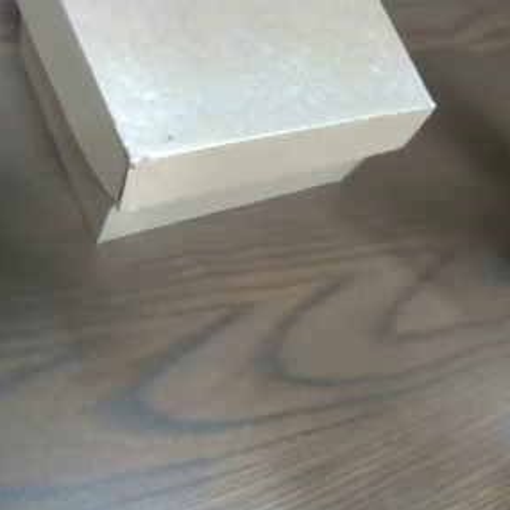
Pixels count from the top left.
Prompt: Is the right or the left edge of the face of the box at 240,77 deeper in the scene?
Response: right

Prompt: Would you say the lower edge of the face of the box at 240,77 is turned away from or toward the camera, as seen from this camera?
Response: toward

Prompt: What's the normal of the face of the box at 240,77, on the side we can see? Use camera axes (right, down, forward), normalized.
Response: [0.39, -0.38, -0.84]

